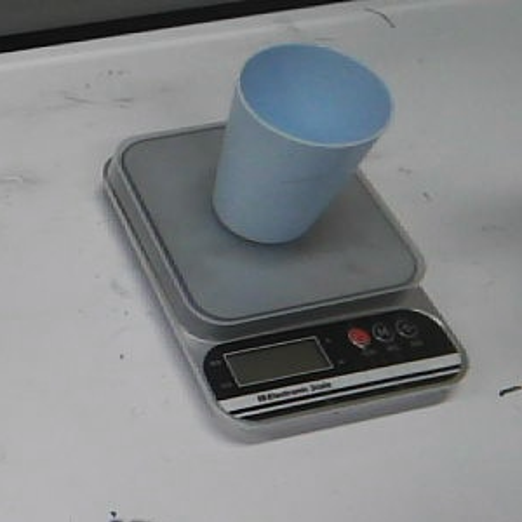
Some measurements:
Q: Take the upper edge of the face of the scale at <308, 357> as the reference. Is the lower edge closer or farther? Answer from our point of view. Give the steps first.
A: Normal (right, down, forward): (0.36, -0.56, -0.75)
Result: Closer.
